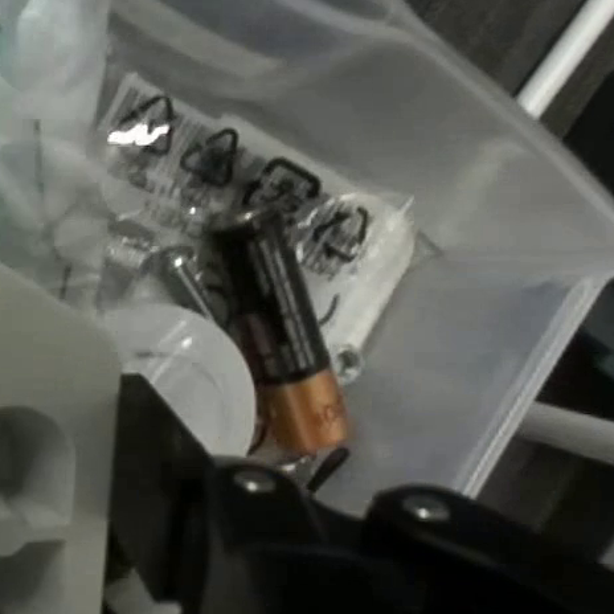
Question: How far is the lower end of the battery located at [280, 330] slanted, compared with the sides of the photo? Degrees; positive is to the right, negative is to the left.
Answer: 18

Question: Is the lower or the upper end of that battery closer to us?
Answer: the upper end

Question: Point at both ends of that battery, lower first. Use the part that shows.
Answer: [319, 451] and [242, 211]

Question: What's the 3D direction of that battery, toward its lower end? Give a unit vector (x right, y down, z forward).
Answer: (0.27, 0.93, 0.26)

